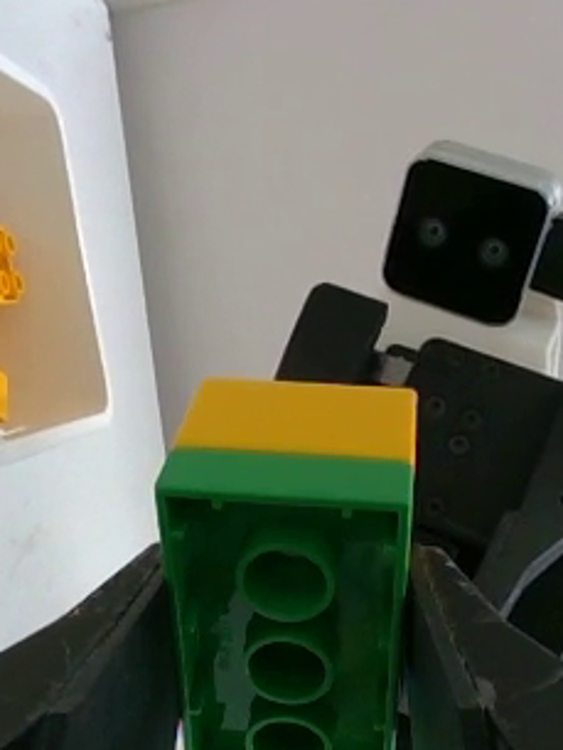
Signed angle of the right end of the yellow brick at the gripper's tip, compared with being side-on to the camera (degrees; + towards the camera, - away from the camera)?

4

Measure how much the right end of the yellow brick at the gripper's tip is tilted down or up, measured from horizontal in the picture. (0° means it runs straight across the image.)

Down by 3 degrees.

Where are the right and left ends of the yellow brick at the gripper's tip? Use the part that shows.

[416, 424] and [176, 411]

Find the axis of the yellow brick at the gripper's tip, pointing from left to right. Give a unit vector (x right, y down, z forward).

[0.99, 0.05, -0.09]

